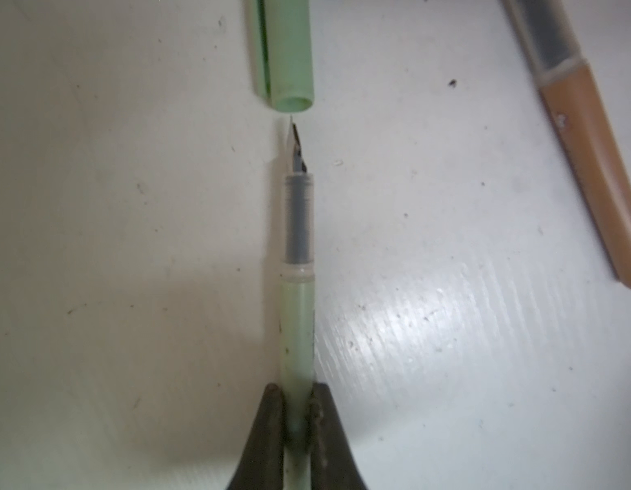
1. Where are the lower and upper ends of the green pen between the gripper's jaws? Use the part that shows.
(296, 489) and (299, 121)
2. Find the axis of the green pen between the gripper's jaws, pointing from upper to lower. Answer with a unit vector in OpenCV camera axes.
(-0.01, 1.00, 0.02)
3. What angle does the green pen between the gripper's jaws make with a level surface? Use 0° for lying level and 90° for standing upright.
5°
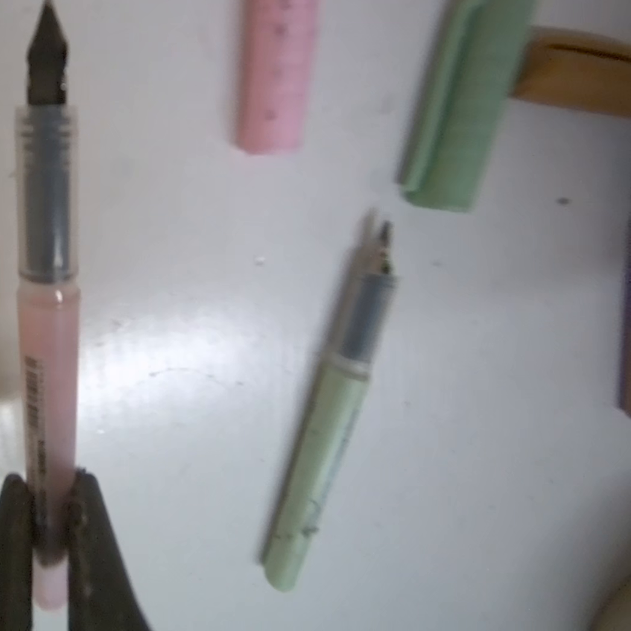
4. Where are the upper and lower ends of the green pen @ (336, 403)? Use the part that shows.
(397, 223) and (274, 587)
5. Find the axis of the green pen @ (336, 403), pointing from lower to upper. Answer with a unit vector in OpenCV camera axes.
(0.29, -0.94, -0.18)
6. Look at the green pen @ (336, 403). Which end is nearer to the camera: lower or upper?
the upper end
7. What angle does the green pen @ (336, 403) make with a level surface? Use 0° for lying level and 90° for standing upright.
0°
